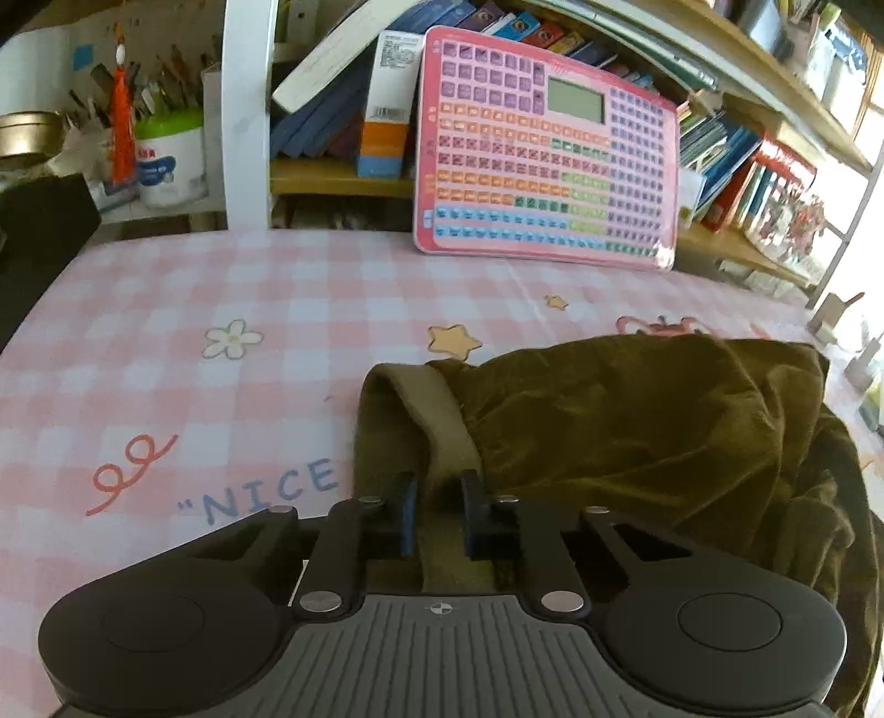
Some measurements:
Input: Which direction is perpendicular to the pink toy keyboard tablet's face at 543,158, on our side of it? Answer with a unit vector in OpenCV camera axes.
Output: [0.31, 0.29, -0.90]
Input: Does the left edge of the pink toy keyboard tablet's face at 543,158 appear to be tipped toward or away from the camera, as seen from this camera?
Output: Toward the camera
